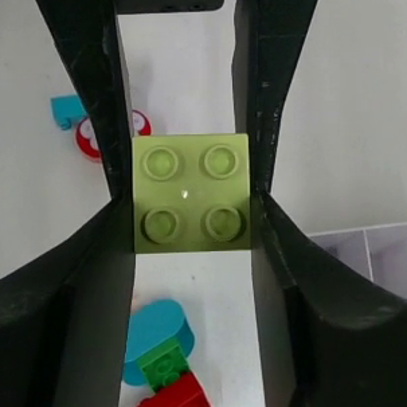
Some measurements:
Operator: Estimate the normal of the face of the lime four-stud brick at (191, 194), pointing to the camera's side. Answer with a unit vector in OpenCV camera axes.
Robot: [0.02, -0.02, -1.00]
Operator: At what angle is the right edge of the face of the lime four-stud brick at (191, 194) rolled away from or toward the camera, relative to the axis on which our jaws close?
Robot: 3 degrees away
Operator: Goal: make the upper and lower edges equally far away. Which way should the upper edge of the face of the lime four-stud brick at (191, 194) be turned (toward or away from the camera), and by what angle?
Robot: turn it 2 degrees toward the camera
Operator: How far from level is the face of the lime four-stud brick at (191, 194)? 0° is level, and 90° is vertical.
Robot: 15 degrees
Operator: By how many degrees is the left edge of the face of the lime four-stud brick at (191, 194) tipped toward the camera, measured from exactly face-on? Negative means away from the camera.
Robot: 0
